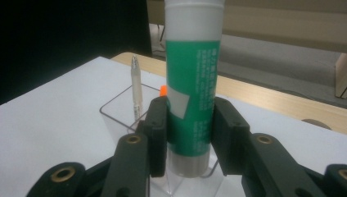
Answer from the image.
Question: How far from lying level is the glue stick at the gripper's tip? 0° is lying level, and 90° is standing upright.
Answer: 70 deg

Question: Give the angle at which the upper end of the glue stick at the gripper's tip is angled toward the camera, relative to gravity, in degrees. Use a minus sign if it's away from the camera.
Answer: -20

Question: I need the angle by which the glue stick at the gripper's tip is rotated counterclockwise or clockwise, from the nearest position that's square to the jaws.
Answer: clockwise by 1 deg

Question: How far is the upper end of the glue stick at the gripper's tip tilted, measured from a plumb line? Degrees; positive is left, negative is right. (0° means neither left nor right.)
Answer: -4

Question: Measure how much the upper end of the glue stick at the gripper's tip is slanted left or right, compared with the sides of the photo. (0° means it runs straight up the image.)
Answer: right by 4 deg

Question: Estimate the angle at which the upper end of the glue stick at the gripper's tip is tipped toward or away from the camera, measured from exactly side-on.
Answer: toward by 20 deg

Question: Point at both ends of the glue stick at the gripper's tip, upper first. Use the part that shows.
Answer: (197, 0) and (185, 176)

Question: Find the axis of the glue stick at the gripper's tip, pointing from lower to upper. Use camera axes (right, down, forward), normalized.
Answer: [0.03, -0.94, -0.33]

